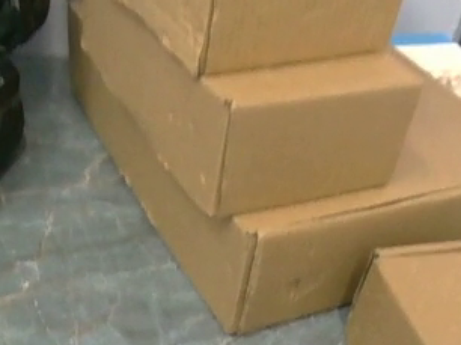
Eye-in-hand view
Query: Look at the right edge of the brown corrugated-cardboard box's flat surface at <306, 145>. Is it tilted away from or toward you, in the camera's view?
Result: away
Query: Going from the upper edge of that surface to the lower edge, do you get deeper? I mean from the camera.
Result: yes
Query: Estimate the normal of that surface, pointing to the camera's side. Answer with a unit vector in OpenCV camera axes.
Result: x=0.42, y=0.47, z=-0.77
